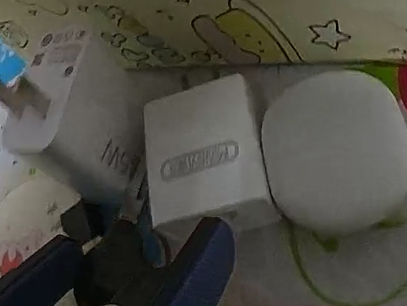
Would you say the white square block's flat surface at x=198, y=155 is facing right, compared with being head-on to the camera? no
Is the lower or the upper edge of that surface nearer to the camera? the lower edge
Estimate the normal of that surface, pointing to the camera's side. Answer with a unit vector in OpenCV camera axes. [-0.38, -0.39, -0.84]
